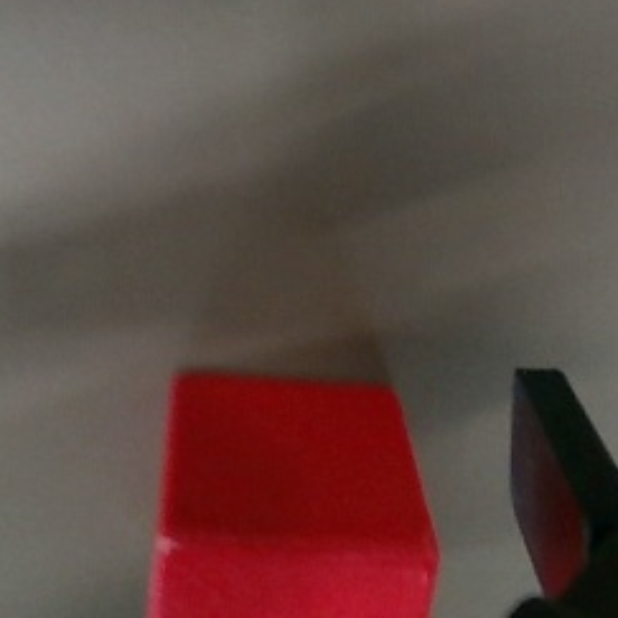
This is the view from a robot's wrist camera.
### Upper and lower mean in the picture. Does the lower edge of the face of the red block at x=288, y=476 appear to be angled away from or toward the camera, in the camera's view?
Toward

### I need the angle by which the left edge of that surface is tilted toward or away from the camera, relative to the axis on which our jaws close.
Toward by 7 degrees

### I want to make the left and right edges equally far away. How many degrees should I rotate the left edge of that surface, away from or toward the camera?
Turn it away from the camera by 9 degrees

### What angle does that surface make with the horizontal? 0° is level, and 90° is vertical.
90 degrees

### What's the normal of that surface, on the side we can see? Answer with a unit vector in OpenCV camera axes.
[0.11, -0.86, -0.50]

